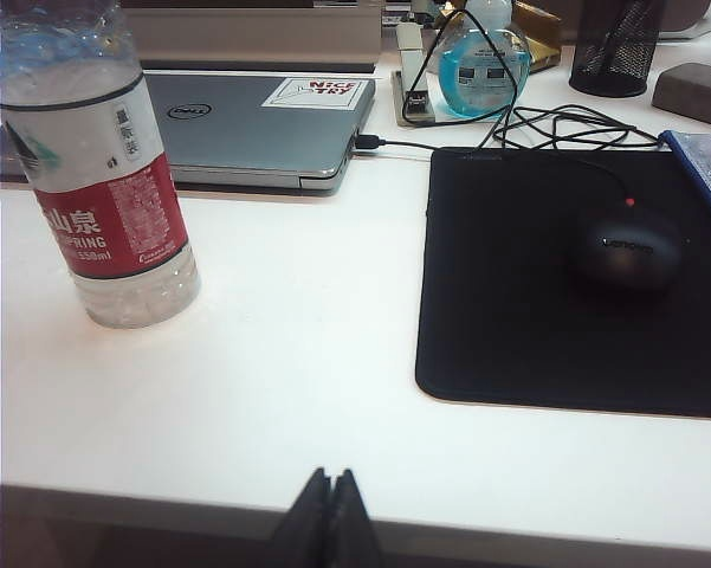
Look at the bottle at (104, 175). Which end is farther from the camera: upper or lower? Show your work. Ends: upper (49, 3); lower (152, 323)
Axis, lower to upper (right, down, forward): [-0.03, -0.80, -0.60]
Result: The lower end.
